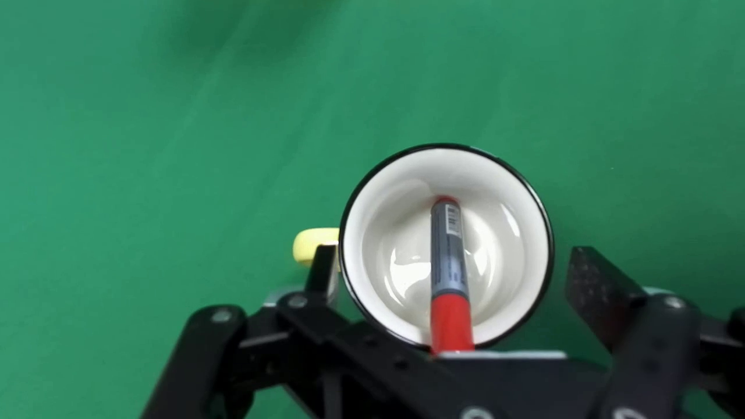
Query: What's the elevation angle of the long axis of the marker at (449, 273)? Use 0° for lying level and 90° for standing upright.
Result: 39 deg.
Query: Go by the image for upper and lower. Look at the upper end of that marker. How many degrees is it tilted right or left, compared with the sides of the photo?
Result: Left by 4 deg.
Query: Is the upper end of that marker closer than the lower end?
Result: No.
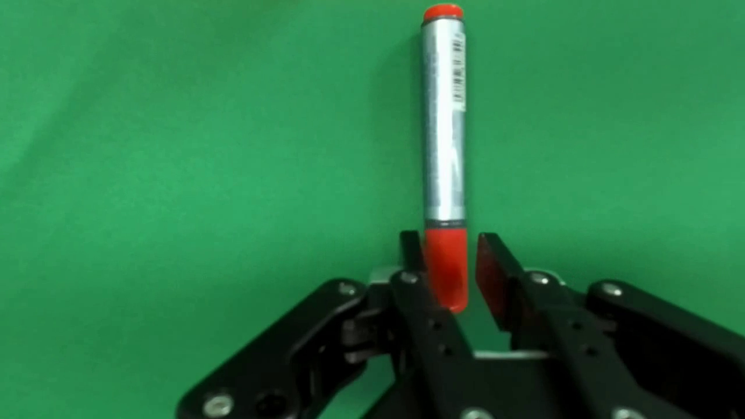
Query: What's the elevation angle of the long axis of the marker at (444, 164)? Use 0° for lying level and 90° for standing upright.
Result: 0 deg.
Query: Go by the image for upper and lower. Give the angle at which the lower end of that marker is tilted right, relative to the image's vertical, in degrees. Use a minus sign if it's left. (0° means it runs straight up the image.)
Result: 1
